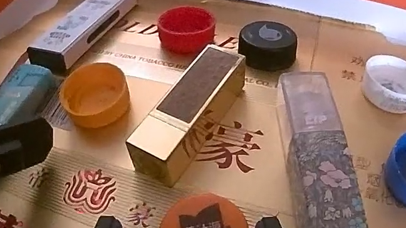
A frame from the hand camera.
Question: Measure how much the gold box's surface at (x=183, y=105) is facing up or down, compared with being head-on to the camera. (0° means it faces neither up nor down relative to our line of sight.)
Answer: Up by 40 degrees.

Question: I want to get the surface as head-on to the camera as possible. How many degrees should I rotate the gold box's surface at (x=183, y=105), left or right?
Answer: Turn it right by 4 degrees.

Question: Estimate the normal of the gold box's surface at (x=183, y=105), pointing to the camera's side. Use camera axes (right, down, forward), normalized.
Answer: (-0.02, -0.62, -0.78)

